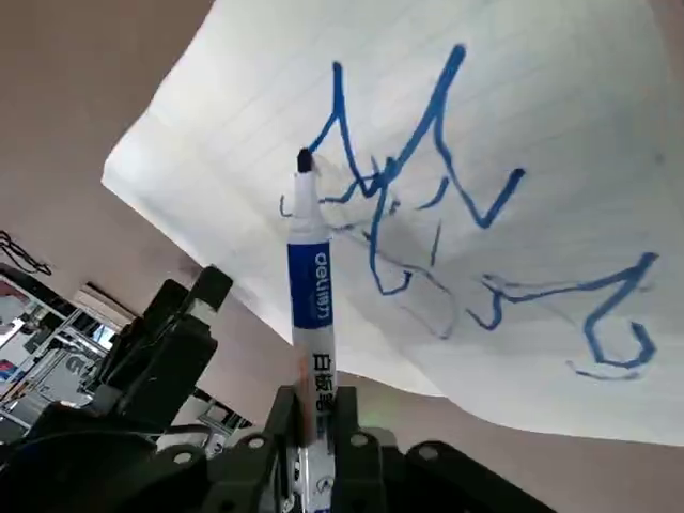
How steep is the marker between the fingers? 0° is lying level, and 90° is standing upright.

42 deg.

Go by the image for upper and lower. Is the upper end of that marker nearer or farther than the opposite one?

Nearer.

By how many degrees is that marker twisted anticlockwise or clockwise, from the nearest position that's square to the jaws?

Anticlockwise by 2 deg.

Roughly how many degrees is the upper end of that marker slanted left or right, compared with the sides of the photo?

Left by 3 deg.

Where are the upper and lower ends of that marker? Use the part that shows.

(303, 149) and (322, 511)

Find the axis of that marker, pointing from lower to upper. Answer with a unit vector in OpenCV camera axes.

[-0.04, -1.00, -0.08]

